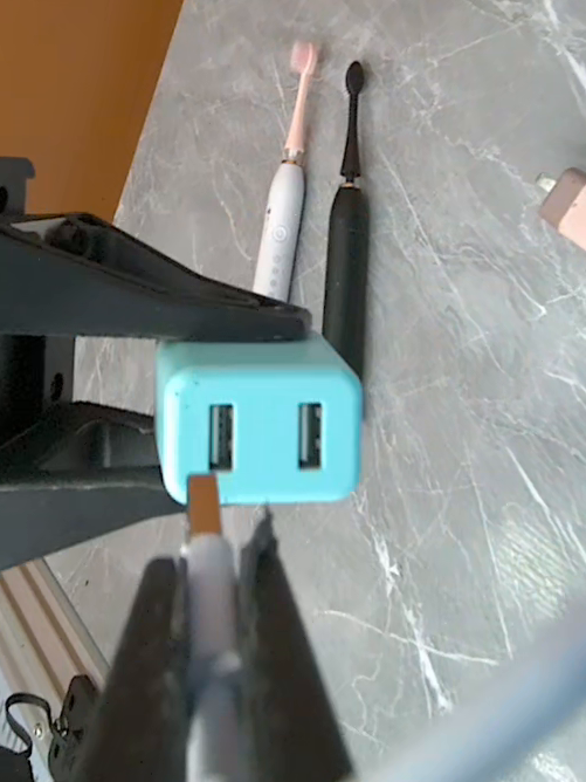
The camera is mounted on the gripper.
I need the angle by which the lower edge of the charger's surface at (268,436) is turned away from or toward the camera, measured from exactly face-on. Away by 14 degrees
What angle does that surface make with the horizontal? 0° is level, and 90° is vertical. 57 degrees
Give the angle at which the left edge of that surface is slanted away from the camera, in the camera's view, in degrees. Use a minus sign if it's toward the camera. -8
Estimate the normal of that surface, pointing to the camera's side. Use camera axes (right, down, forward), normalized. (0.17, 0.19, -0.97)
